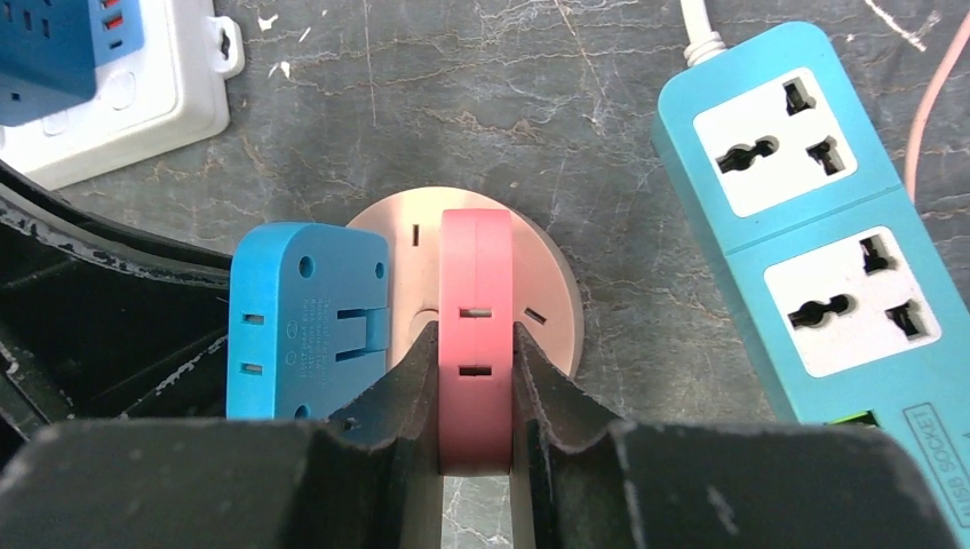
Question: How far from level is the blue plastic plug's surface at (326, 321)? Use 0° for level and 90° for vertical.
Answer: 87°

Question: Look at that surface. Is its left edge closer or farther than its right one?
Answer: closer

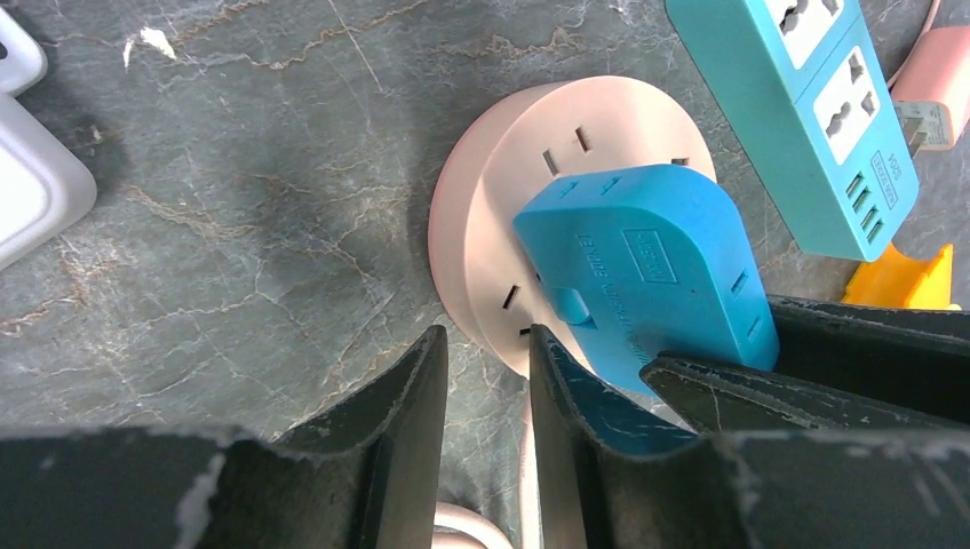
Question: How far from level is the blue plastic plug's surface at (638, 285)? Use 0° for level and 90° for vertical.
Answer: 73°

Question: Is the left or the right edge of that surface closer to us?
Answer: right

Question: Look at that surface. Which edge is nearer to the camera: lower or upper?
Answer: upper

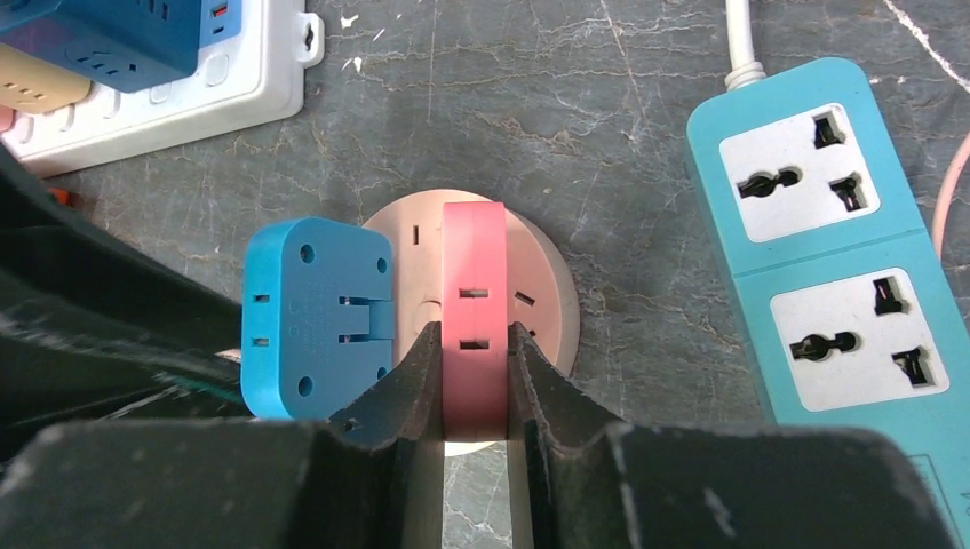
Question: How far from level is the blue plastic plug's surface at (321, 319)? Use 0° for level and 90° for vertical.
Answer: 83°

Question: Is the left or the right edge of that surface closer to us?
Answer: left

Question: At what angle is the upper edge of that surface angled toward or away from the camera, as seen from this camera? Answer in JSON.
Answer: {"direction": "away", "degrees": 2}

